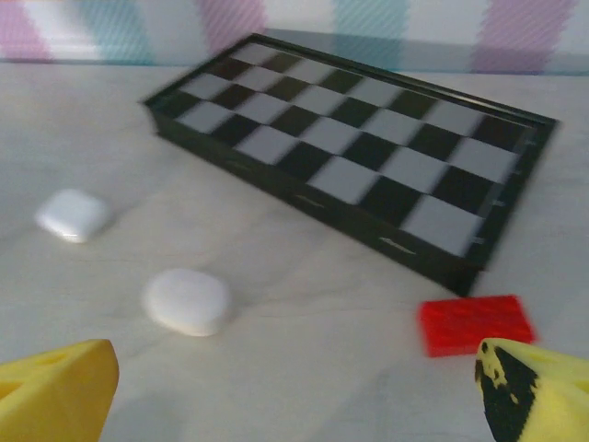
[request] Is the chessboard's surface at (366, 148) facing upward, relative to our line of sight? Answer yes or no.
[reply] Yes.
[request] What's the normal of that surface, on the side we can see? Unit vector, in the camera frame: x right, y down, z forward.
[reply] (-0.07, -0.62, -0.78)
